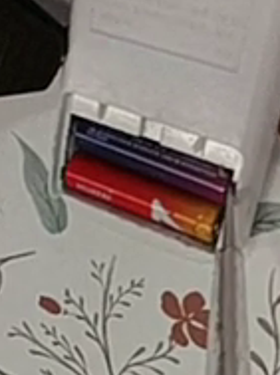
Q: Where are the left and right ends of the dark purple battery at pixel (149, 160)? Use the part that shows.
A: (68, 131) and (230, 189)
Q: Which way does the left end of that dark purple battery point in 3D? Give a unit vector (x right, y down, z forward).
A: [-0.87, -0.32, 0.36]
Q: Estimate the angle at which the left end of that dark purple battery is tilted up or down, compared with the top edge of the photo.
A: 20 deg up
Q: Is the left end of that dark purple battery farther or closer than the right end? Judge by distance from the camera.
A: farther
